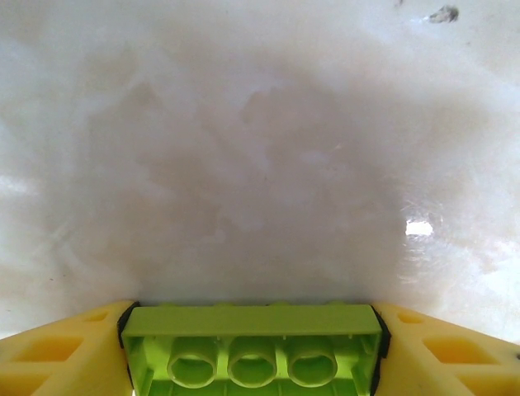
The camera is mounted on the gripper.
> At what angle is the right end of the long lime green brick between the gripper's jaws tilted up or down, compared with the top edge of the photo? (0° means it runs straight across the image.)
Up by 1 degree.
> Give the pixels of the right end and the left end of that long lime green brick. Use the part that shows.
(385, 349) and (119, 353)
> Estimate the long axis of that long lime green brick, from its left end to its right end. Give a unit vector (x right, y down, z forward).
x=1.00, y=-0.02, z=0.02
